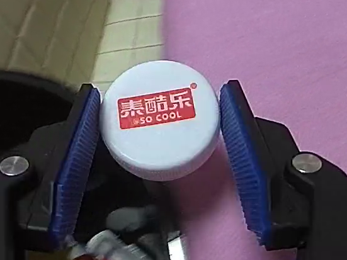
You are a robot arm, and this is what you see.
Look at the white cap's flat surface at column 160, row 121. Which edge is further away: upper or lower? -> the upper edge
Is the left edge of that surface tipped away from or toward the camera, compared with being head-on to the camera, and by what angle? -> 7 degrees away from the camera
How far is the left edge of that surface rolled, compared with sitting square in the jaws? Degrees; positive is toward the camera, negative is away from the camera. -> -7
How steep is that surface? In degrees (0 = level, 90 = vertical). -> 14 degrees
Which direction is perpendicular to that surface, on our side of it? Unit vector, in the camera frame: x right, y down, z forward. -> (-0.08, -0.28, -0.96)
